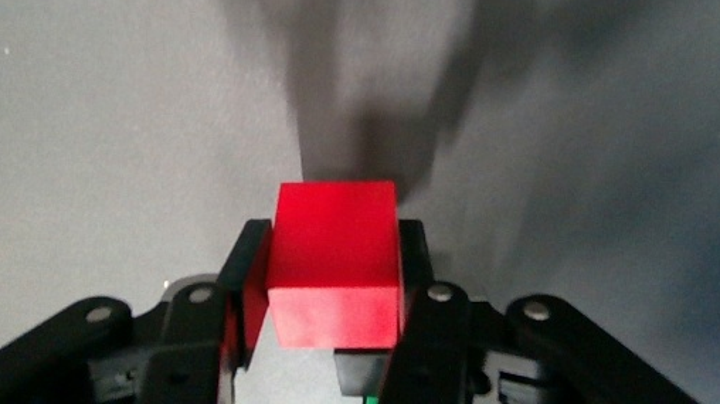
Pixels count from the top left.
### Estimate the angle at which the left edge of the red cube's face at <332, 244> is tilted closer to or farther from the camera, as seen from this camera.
Farther by 5 degrees.

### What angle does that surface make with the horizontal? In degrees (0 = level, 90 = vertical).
84 degrees.

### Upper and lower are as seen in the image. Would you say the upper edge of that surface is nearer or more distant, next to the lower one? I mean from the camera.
More distant.

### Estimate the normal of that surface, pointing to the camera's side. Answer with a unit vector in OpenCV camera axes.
x=-0.04, y=-0.57, z=-0.82

